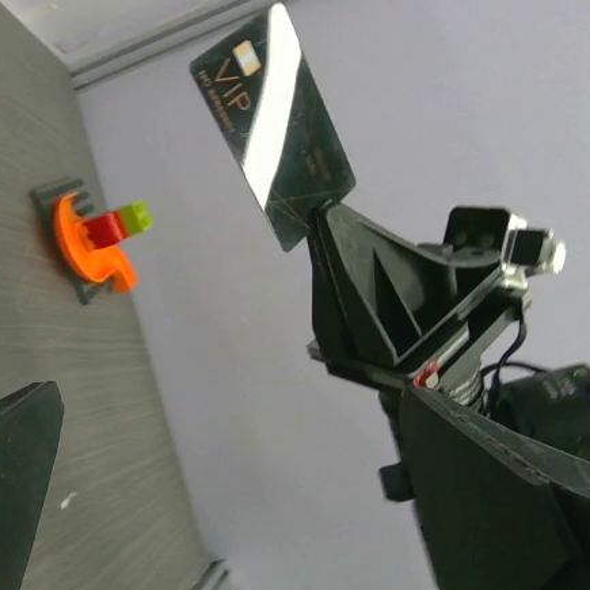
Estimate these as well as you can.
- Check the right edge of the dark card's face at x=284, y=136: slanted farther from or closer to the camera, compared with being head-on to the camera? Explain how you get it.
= Normal (right, down, forward): [0.65, 0.23, -0.73]
Result: farther
